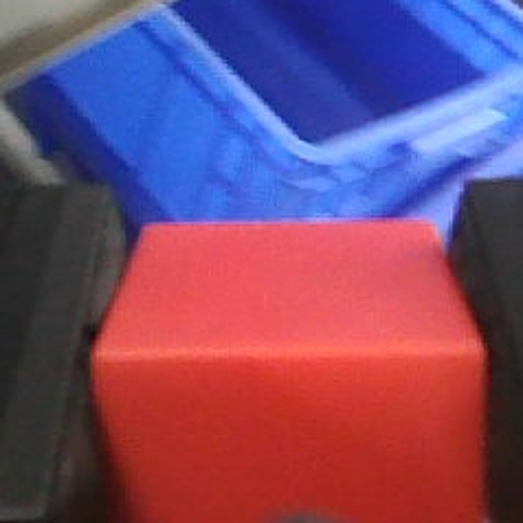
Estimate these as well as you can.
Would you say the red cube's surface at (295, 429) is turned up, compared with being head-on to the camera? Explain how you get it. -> Normal (right, down, forward): [-0.02, 0.52, -0.86]
Result: No.
